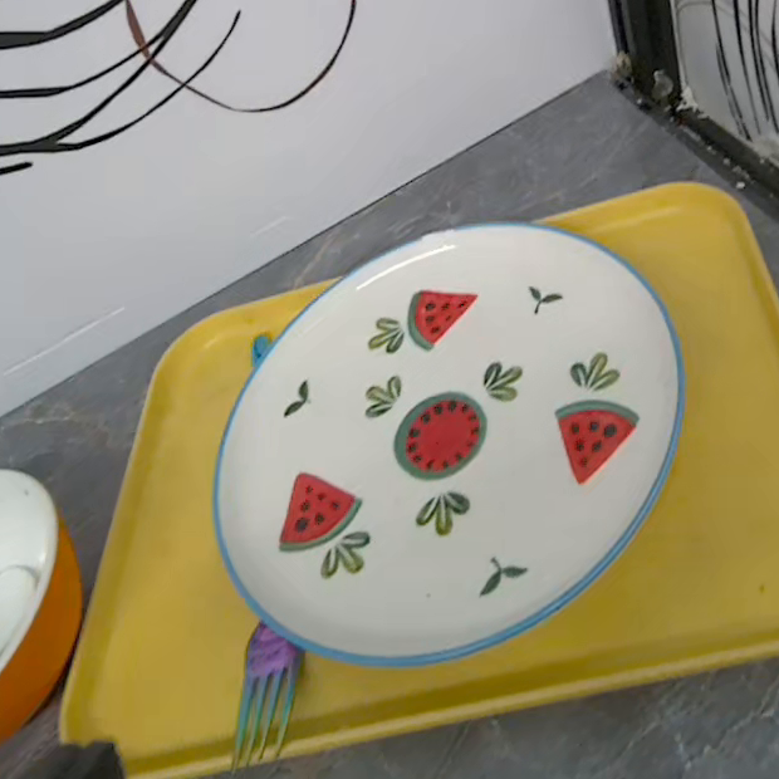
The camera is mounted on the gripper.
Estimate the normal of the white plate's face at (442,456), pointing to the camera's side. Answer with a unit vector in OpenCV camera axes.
[-0.38, -0.60, -0.71]

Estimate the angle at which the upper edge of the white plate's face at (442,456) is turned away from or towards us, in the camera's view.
35 degrees away

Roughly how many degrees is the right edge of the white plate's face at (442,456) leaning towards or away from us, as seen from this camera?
24 degrees towards

